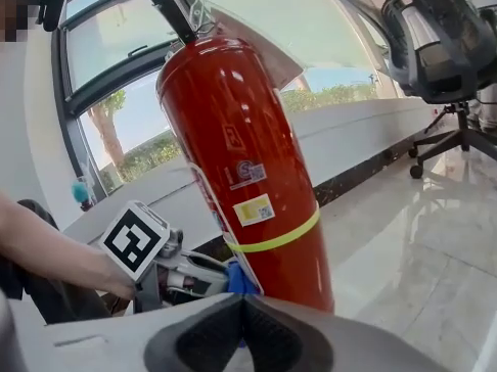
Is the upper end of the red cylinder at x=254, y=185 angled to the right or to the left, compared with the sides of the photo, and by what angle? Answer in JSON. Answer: {"direction": "left", "degrees": 28}
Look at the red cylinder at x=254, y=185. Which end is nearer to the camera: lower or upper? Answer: the upper end
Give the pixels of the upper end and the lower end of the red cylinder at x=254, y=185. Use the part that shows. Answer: x=177, y=50 and x=317, y=316
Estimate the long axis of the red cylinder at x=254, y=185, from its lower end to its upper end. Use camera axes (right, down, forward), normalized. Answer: [-0.47, -0.88, -0.11]
